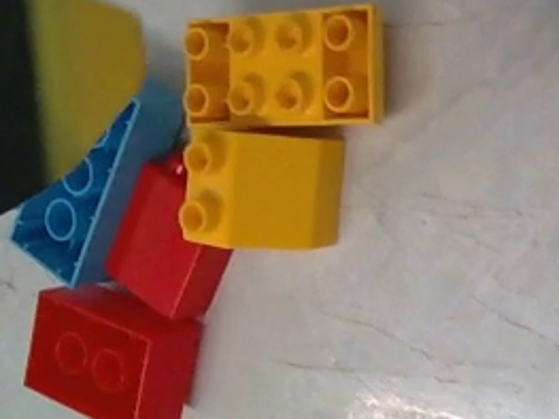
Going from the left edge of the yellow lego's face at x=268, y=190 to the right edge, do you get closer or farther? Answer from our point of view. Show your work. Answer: Normal (right, down, forward): (0.16, 0.13, -0.98)
Result: Farther
